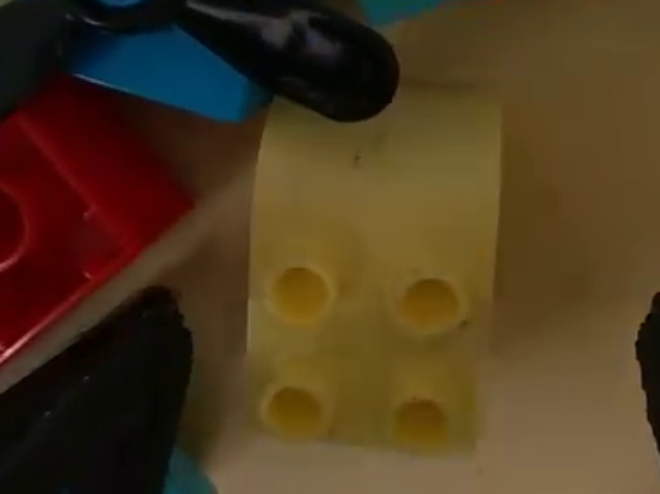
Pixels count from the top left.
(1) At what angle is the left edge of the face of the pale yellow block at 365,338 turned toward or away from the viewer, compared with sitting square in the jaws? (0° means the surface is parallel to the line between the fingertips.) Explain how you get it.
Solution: Normal (right, down, forward): [-0.17, 0.31, -0.93]
Line between the fingertips: [0.99, 0.01, -0.11]
Result: 4° away
